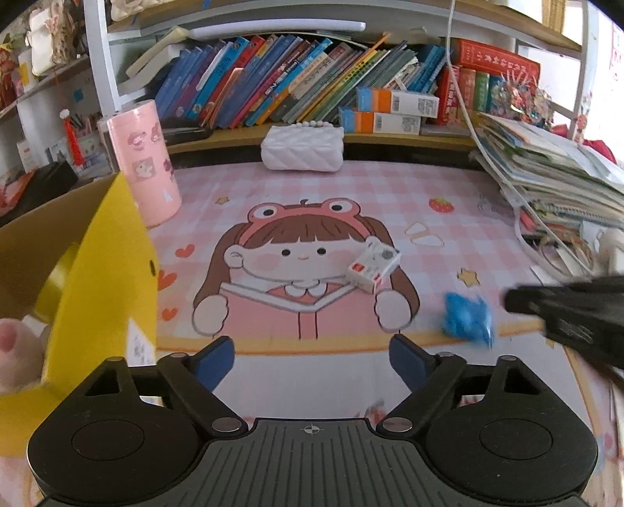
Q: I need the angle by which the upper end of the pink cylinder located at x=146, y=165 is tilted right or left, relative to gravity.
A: Left by 2 deg
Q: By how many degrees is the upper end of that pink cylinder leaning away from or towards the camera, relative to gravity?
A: Away by 2 deg
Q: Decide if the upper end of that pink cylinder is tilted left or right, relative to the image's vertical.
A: Left
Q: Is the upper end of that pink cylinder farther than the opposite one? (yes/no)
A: No
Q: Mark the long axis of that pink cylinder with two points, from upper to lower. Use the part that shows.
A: x=128, y=108 and x=167, y=220
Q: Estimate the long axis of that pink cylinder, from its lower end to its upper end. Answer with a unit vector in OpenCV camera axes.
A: [-0.08, -0.75, -0.65]
